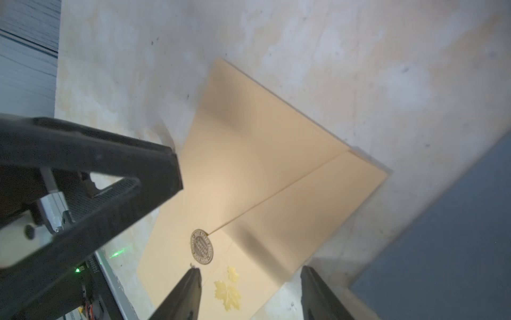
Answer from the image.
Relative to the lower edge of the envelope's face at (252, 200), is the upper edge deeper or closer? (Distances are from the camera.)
Closer.
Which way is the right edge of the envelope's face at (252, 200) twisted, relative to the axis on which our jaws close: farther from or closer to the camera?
Closer.
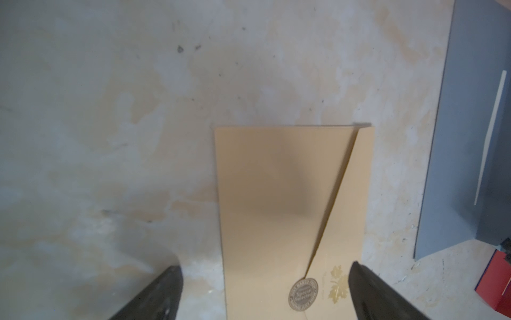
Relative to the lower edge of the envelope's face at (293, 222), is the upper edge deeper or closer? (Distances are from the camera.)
Closer.
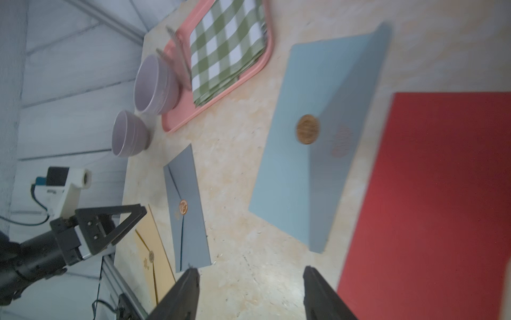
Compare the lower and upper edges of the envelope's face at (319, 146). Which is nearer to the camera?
Lower.
